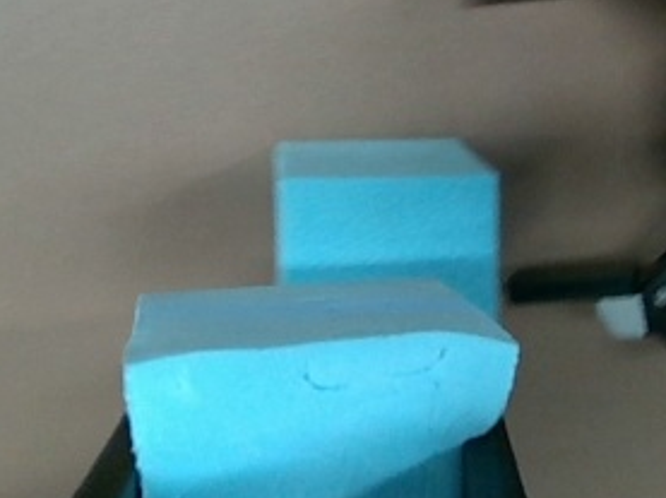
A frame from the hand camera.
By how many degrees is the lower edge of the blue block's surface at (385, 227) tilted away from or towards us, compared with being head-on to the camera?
4 degrees away
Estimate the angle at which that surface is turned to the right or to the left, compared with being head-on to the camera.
6 degrees right
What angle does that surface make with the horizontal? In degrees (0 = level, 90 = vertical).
10 degrees
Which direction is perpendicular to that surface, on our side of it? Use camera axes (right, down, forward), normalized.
[0.06, 0.09, -0.99]
